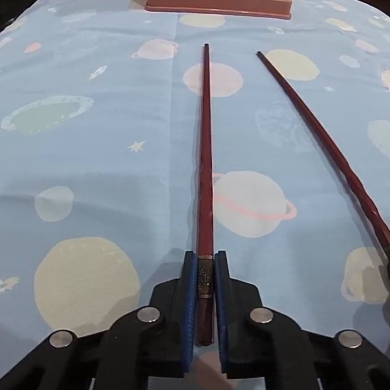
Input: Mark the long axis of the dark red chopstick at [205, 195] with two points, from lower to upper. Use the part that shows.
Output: [204, 345] and [206, 44]
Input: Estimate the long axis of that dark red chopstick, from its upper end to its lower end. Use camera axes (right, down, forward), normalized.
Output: [-0.03, 0.83, -0.56]
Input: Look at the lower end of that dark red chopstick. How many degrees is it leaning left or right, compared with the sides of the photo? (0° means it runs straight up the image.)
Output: 0 degrees
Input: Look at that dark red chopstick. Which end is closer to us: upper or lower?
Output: the lower end
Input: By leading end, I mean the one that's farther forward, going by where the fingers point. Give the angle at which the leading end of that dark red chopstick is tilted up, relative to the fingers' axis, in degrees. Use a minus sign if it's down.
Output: 38
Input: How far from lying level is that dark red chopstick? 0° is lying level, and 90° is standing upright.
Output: 2 degrees
